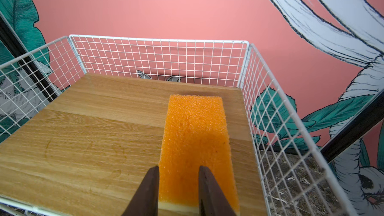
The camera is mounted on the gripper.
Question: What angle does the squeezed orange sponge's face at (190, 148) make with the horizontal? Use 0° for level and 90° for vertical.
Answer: 3°

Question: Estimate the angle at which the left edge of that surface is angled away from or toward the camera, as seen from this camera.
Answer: away by 1°

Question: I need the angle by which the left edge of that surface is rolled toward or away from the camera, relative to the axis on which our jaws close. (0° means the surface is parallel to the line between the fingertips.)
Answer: away by 5°

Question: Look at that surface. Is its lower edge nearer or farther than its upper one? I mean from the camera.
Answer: nearer

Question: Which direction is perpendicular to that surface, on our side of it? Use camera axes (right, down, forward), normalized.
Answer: x=-0.02, y=-0.70, z=-0.72

